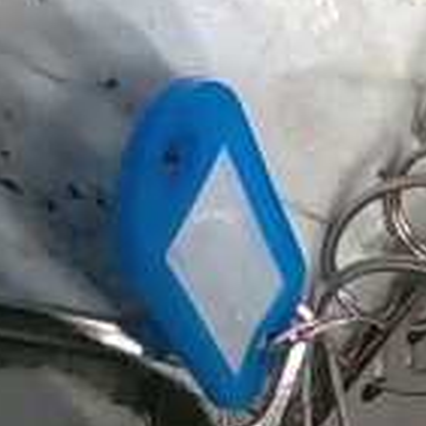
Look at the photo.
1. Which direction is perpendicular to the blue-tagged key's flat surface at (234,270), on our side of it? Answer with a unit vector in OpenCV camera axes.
x=0.81, y=0.31, z=-0.50
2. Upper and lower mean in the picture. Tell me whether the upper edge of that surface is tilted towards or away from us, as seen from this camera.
towards
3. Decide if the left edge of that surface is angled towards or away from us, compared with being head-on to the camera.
towards
